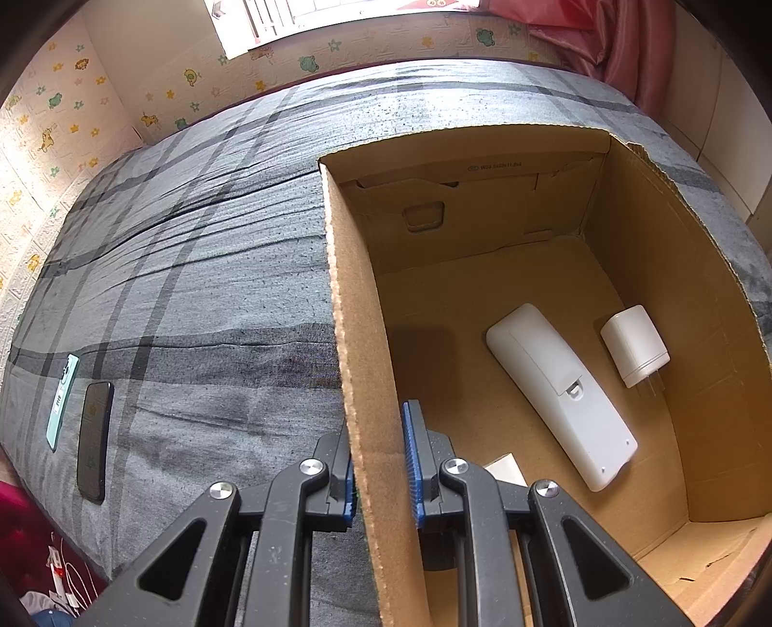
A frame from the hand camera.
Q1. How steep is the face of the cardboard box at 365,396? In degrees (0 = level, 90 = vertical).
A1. 77 deg

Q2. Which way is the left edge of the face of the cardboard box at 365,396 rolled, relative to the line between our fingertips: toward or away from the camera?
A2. toward the camera

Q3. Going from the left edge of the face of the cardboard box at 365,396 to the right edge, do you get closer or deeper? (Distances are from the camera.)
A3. deeper

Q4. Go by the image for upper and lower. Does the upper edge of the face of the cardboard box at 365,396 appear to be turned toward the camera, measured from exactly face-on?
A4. no

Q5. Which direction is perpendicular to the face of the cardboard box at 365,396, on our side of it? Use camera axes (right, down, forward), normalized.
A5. [0.92, -0.33, -0.22]

